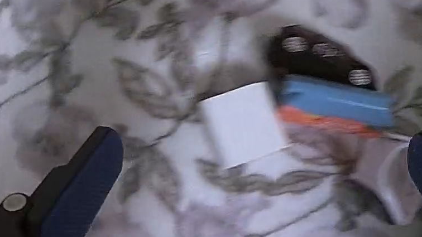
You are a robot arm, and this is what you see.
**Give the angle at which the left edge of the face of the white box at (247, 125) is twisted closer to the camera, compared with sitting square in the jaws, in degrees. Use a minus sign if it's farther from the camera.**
3

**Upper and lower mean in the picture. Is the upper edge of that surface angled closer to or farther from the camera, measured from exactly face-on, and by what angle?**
farther by 7 deg

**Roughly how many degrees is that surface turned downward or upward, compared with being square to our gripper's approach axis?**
up by 38 deg

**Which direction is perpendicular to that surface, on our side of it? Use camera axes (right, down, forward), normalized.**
(-0.08, -0.14, -0.99)

